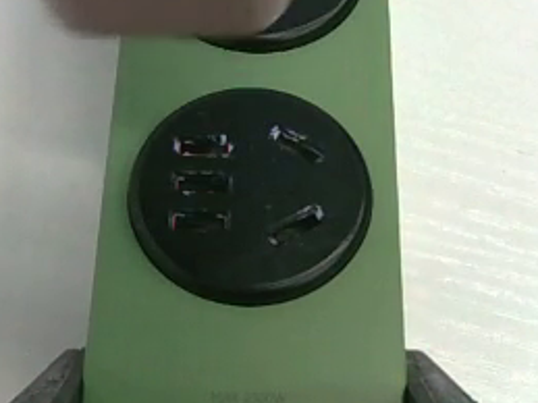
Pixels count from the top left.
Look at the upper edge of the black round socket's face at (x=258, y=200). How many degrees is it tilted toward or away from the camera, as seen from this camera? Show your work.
Normal (right, down, forward): [0.03, -0.47, -0.88]
Result: 28° away
